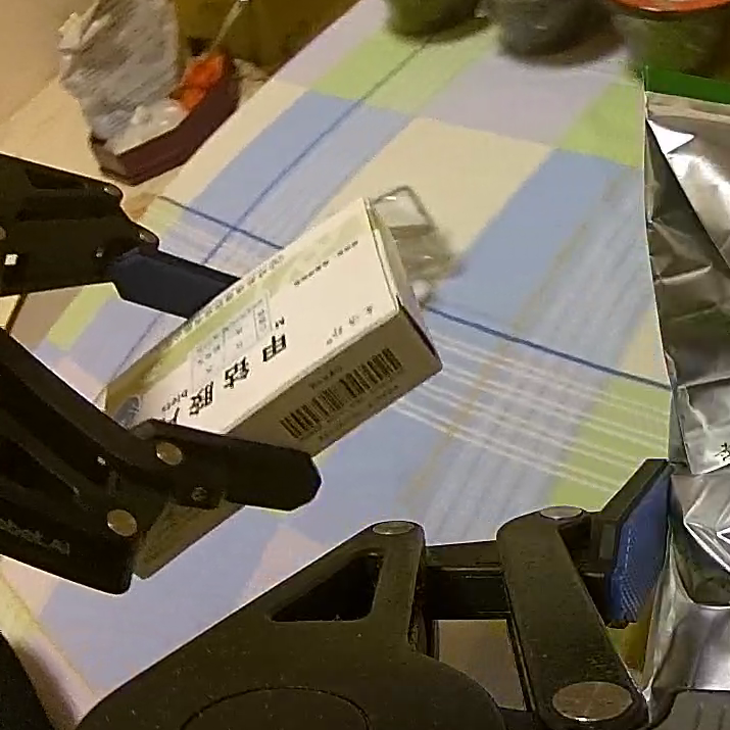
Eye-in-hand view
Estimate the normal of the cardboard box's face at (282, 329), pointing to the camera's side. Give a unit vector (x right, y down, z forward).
[-0.54, -0.61, -0.57]
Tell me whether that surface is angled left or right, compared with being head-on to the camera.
left
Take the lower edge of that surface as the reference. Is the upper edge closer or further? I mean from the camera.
further
